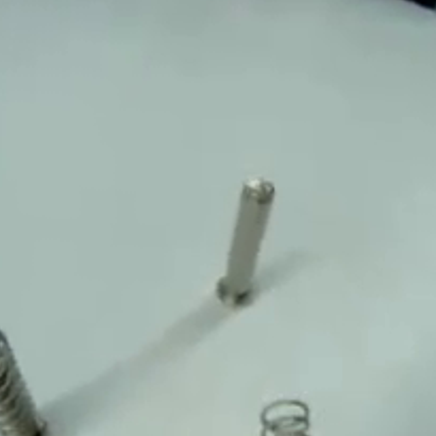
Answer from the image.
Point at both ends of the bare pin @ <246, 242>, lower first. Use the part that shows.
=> <231, 306> and <262, 179>
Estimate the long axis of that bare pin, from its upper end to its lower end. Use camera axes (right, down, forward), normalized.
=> x=-0.14, y=0.77, z=0.62
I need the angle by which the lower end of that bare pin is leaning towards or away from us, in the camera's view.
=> away by 42 degrees
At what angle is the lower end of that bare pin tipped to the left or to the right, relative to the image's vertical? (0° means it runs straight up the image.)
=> left by 14 degrees
